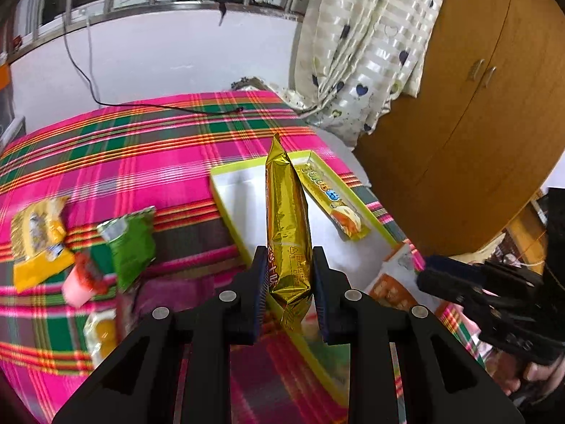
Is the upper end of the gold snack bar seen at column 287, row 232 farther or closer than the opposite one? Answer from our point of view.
Farther.
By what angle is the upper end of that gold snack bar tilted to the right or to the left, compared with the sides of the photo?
6° left.
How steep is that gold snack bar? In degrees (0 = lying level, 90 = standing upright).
3°.
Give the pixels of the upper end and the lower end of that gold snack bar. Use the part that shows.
column 277, row 133 and column 297, row 331
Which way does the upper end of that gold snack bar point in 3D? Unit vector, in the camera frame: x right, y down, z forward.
(-0.07, -0.82, 0.57)
